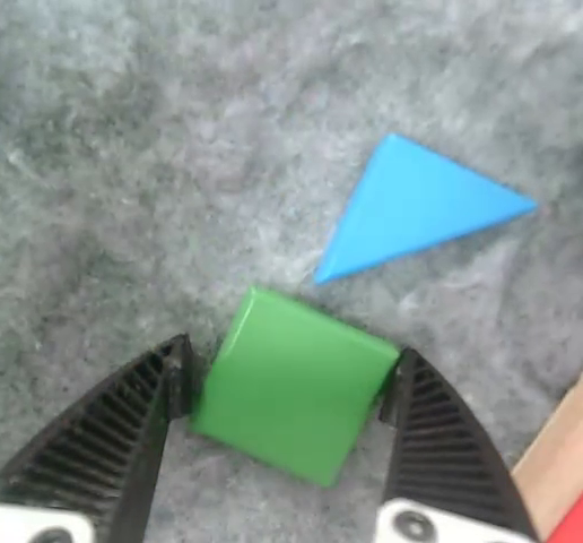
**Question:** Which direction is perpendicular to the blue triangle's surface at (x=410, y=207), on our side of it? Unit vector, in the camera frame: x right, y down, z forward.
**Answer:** x=0.05, y=0.16, z=-0.99

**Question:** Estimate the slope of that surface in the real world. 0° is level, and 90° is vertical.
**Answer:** 2 degrees

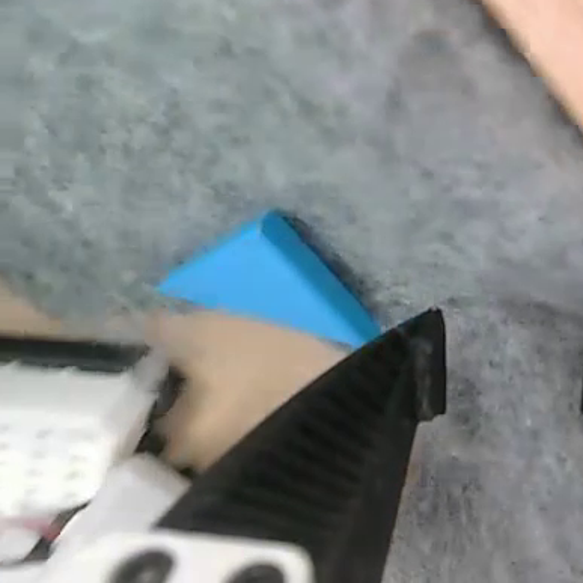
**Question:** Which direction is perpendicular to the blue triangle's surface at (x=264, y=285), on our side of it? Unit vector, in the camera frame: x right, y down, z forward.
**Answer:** x=-0.37, y=0.65, z=-0.66

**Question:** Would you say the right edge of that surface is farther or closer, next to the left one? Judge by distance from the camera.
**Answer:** closer

